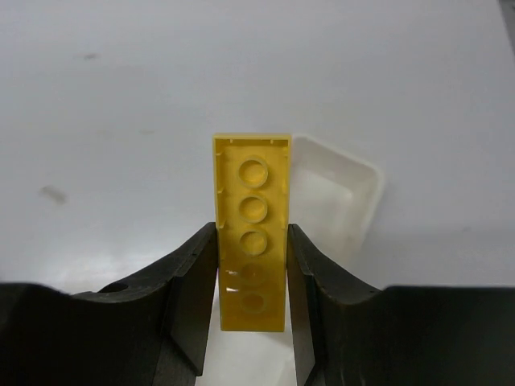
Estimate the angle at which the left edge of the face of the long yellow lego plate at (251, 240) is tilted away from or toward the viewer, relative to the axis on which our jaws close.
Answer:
3 degrees toward
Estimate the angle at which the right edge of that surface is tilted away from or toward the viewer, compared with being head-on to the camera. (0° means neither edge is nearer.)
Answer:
0 degrees
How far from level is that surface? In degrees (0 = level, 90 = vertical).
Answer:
29 degrees
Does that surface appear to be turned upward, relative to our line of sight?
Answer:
No
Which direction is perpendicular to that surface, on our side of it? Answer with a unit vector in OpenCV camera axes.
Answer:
x=0.02, y=0.27, z=-0.96
